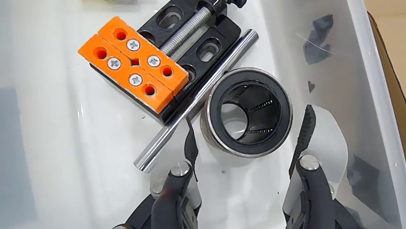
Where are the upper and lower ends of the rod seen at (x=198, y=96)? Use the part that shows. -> (x=255, y=31) and (x=136, y=168)
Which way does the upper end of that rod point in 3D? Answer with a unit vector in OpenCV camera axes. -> x=0.63, y=-0.77, z=0.04
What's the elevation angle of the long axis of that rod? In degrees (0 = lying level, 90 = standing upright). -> 4°.
